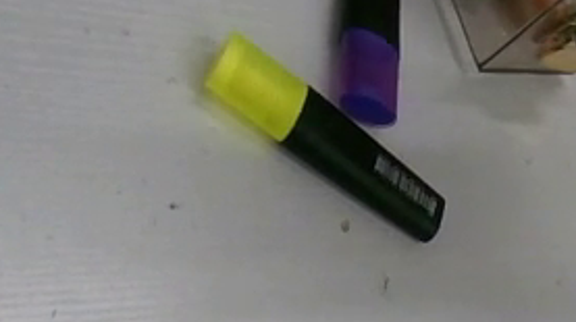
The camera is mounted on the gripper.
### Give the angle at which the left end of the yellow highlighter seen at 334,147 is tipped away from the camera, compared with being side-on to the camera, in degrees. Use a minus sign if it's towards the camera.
-19

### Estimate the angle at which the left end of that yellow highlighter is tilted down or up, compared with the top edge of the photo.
36° up

